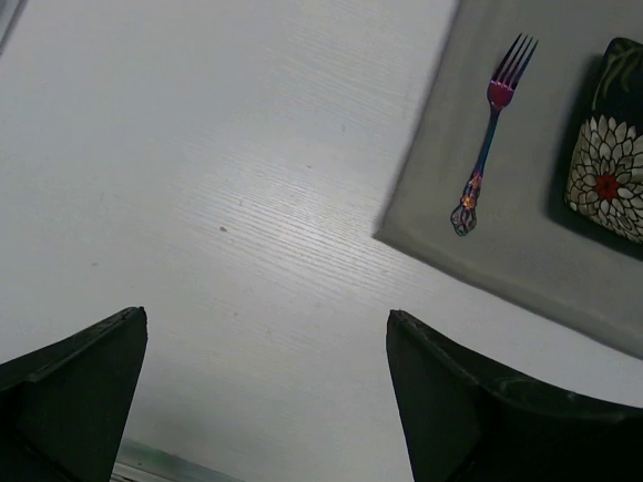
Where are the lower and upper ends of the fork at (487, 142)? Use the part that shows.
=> (459, 235) and (519, 33)
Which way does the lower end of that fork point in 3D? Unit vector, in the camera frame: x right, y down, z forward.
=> [-0.31, 0.93, -0.18]
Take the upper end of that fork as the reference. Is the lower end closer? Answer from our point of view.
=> yes
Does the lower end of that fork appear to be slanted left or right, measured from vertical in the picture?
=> left
